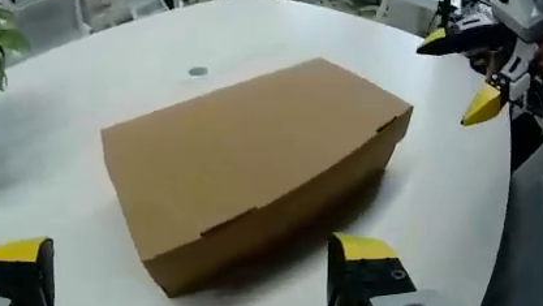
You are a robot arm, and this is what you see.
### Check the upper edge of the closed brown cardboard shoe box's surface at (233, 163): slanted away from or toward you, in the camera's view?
away

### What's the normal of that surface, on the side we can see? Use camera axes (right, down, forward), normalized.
(0.05, -0.73, -0.68)

